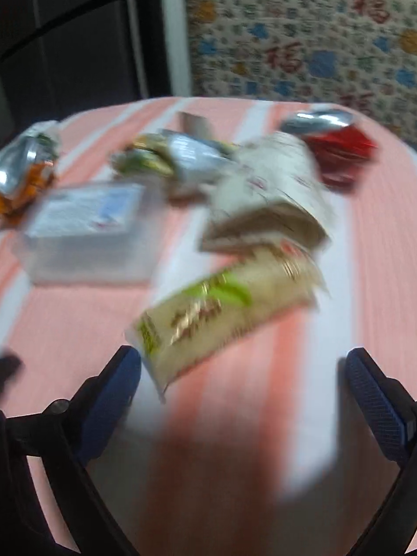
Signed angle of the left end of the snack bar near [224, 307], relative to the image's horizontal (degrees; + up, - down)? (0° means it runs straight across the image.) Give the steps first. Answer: Ends: left [137, 356]; right [311, 256]
Result: -30
